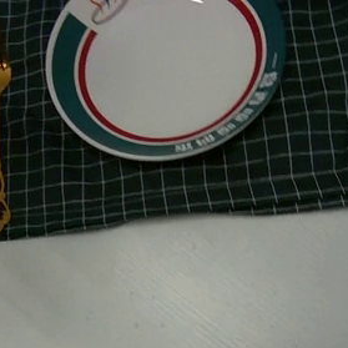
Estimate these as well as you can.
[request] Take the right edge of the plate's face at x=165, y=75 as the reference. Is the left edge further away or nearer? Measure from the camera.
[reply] Further away.
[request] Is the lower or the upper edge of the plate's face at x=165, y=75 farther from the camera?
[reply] The upper edge.
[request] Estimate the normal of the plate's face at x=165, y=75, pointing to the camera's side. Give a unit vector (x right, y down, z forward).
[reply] x=-0.14, y=-0.45, z=-0.88
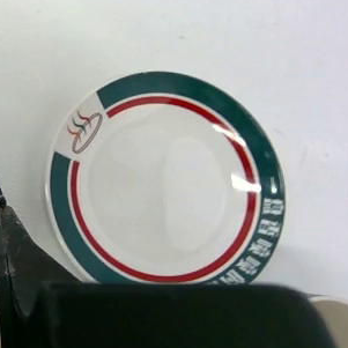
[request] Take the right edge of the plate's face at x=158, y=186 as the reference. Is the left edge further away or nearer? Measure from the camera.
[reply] Nearer.
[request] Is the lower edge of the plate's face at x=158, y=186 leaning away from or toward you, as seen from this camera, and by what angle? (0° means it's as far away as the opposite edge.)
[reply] 8 deg toward me.
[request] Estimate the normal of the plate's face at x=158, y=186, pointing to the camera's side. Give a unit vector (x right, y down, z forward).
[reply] x=0.38, y=-0.15, z=-0.91
